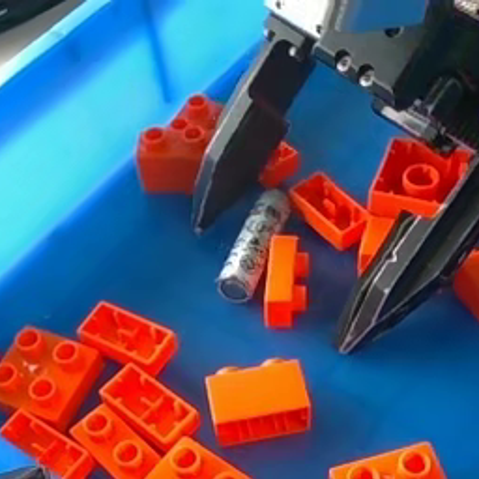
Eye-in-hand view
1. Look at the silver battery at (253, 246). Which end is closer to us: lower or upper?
Lower.
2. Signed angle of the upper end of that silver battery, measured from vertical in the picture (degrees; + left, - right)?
-25
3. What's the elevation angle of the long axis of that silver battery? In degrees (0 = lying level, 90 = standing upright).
2°.
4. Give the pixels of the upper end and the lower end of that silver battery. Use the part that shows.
(279, 190) and (228, 299)
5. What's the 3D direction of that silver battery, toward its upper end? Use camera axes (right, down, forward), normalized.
[0.35, -0.71, 0.61]
